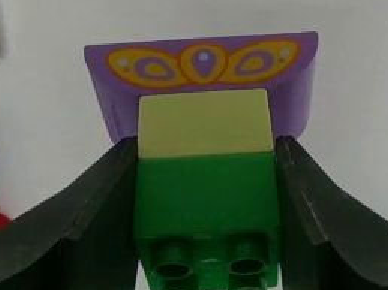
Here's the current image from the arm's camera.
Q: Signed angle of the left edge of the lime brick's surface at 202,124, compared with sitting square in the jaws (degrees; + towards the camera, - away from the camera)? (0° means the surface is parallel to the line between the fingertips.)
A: 0
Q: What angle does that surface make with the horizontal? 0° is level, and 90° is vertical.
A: 60 degrees
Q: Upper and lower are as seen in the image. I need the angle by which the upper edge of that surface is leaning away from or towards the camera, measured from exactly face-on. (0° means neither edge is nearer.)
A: 34 degrees away
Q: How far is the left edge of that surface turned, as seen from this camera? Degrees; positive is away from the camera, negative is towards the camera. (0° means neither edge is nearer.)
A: 4
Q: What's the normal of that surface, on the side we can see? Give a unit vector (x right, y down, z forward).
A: x=-0.07, y=-0.53, z=-0.84
